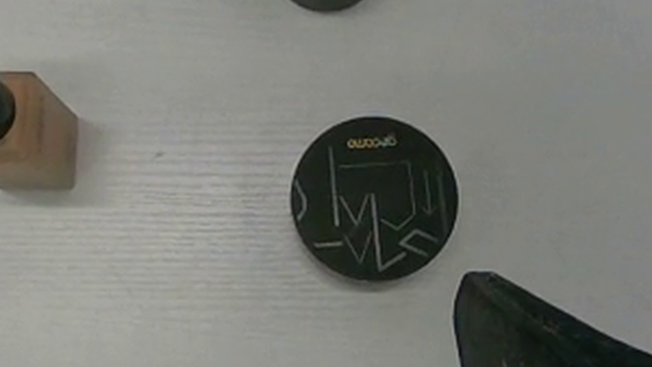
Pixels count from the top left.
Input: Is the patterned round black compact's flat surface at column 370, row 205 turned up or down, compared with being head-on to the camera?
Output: up
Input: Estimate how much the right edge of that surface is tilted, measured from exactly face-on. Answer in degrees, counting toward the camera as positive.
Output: -6
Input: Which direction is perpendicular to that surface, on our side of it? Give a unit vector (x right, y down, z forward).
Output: x=0.06, y=-0.18, z=-0.98
